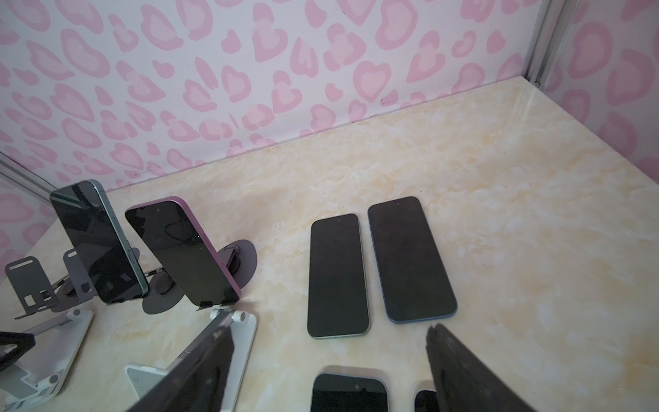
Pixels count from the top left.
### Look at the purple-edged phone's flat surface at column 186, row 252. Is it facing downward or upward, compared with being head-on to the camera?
downward

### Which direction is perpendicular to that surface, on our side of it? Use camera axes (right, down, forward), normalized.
x=-0.07, y=0.52, z=-0.85

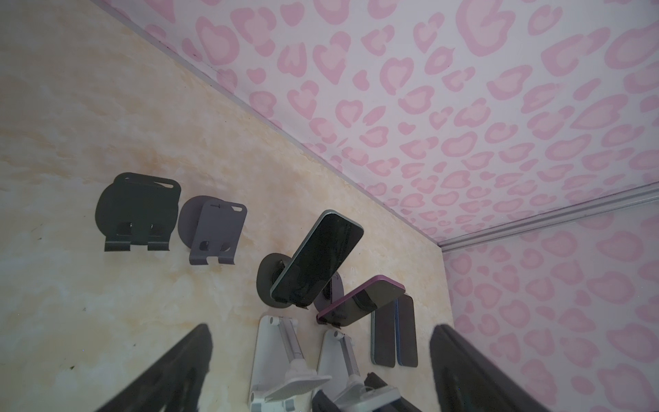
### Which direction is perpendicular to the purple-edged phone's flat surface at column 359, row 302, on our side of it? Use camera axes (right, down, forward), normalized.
x=0.12, y=0.68, z=-0.73

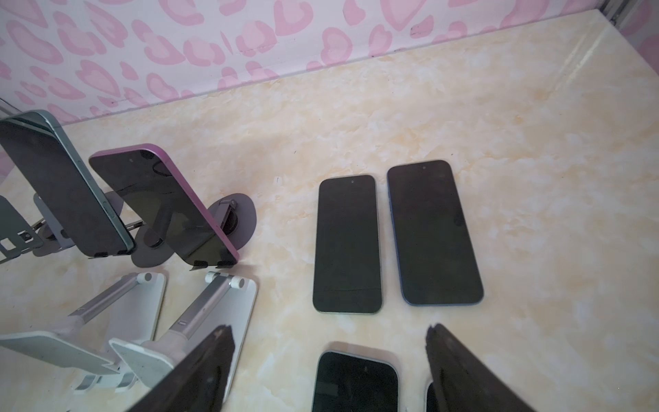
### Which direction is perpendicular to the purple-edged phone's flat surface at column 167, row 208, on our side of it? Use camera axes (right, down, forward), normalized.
x=-0.10, y=0.69, z=-0.72

